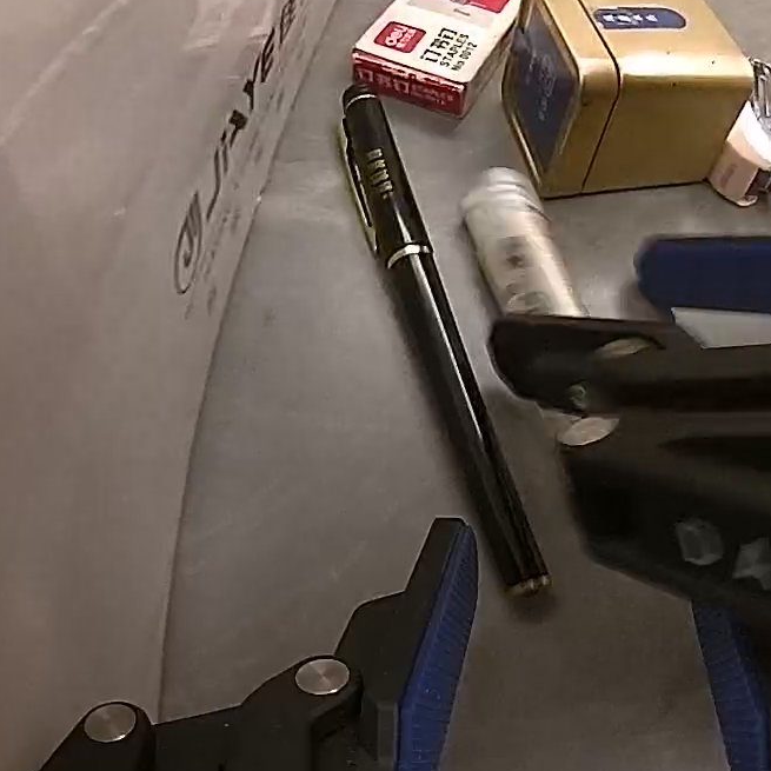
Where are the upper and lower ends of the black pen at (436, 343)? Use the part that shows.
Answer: (349, 86) and (536, 596)
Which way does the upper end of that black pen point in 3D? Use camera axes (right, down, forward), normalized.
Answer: x=-0.29, y=-0.87, z=0.39
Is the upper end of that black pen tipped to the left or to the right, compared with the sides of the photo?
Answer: left
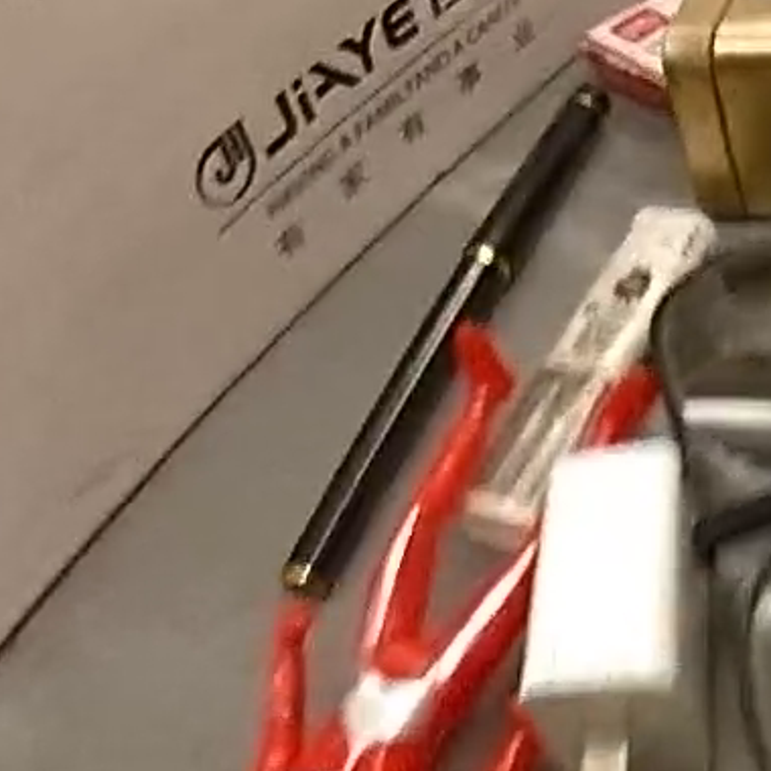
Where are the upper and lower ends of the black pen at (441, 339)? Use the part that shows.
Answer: (597, 87) and (296, 597)
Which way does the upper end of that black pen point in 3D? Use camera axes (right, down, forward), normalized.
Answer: x=0.44, y=-0.75, z=0.50
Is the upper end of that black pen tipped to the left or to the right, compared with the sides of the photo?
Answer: right
